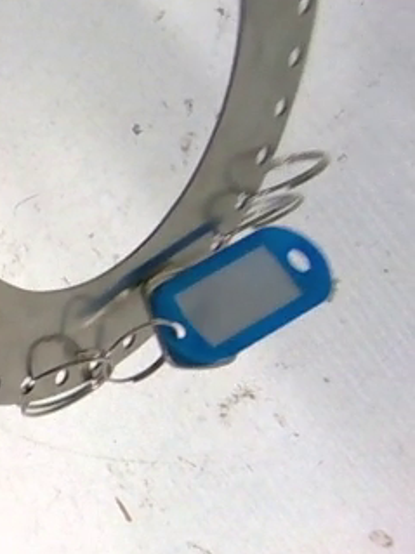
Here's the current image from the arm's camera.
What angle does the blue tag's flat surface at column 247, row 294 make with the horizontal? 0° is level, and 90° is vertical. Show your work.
Normal (right, down, forward): x=0.33, y=0.04, z=-0.94
Up: x=-0.57, y=0.30, z=-0.76
Result: 57 degrees.
